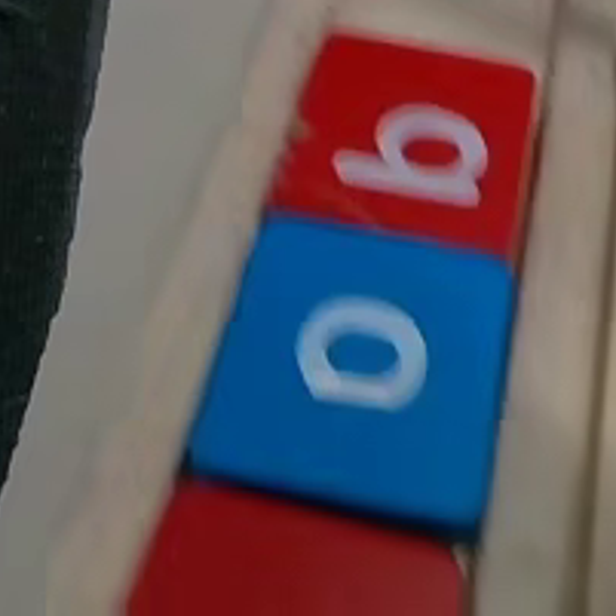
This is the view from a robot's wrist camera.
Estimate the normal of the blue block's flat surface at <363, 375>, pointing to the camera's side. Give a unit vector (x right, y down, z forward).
(0.04, -0.52, -0.85)
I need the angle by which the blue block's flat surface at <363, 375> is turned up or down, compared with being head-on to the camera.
29° up.
